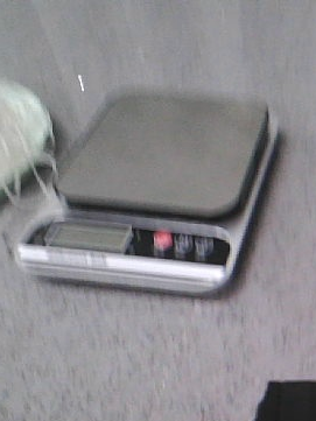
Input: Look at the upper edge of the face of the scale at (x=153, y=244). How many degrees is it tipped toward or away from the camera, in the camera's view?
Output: 38 deg away from the camera
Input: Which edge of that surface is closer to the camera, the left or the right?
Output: The right edge
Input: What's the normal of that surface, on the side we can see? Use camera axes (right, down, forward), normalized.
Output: x=-0.22, y=-0.64, z=-0.74
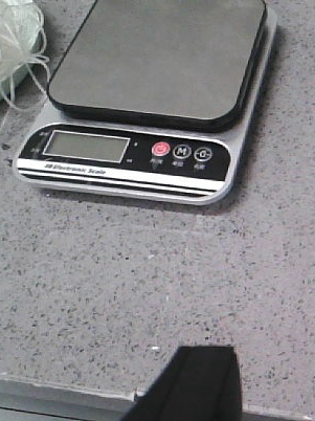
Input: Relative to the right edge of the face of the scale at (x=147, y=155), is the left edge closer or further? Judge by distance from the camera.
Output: Further
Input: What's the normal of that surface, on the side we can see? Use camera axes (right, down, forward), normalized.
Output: x=-0.29, y=-0.46, z=-0.84
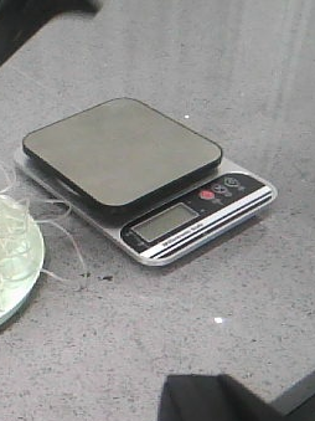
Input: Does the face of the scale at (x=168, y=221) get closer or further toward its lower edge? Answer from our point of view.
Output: Closer
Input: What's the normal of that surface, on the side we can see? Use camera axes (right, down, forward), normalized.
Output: x=0.14, y=-0.74, z=-0.66
